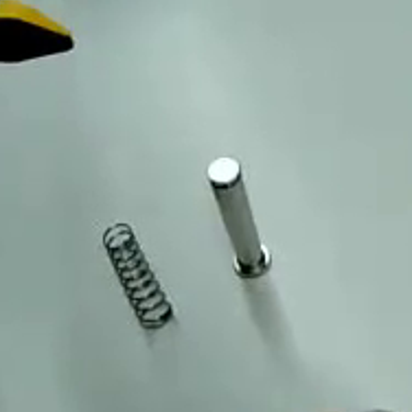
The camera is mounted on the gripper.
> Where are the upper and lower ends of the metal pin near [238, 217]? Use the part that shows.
[219, 158] and [257, 276]
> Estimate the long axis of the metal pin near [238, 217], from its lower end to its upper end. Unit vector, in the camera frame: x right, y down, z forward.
[-0.25, -0.63, -0.73]
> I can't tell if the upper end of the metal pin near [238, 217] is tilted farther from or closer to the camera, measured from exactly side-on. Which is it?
closer
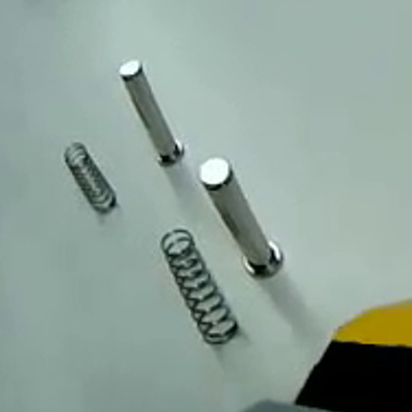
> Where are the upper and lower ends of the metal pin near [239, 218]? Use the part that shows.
[208, 160] and [272, 275]
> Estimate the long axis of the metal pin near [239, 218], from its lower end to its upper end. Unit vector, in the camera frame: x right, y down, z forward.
[-0.36, -0.59, -0.72]
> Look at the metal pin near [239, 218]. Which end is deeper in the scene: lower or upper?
lower
